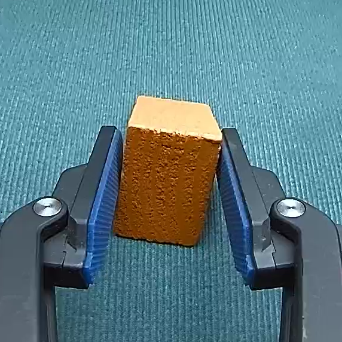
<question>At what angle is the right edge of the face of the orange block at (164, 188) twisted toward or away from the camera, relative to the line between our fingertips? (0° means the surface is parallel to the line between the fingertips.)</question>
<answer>2° toward</answer>
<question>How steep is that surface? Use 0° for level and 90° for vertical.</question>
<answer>48°</answer>
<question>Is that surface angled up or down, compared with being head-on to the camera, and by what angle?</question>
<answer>29° down</answer>
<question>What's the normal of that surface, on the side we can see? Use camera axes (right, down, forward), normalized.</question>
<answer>(-0.01, 0.44, -0.90)</answer>
